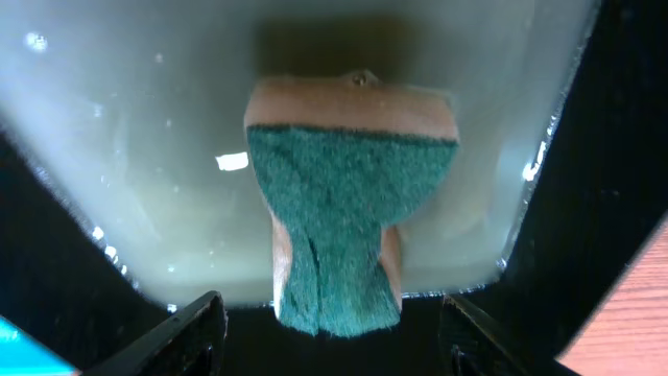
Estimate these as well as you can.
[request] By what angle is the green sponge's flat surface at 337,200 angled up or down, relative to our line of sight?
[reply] 37° down
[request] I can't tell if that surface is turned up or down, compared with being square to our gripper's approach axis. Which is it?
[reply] Down
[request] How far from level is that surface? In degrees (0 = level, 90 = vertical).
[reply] 7°
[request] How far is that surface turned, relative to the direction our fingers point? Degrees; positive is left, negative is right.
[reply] 2
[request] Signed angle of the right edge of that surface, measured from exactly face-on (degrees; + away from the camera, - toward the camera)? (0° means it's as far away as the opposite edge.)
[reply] -2
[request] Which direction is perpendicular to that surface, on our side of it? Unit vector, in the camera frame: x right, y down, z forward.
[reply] x=-0.04, y=0.57, z=-0.82
